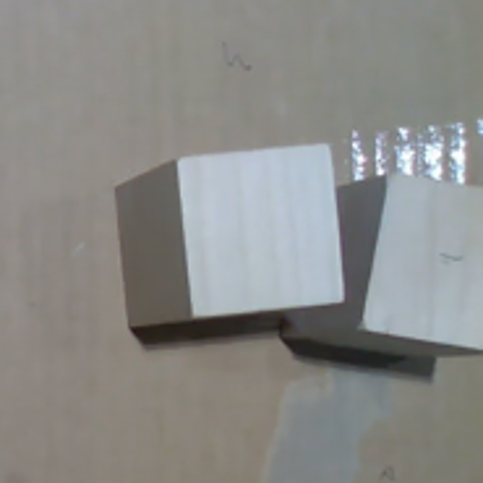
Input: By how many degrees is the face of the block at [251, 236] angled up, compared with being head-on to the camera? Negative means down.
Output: 8
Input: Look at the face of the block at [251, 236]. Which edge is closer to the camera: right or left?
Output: The left edge
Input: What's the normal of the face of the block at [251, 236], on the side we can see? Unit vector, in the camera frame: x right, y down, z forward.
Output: [0.44, -0.13, -0.89]
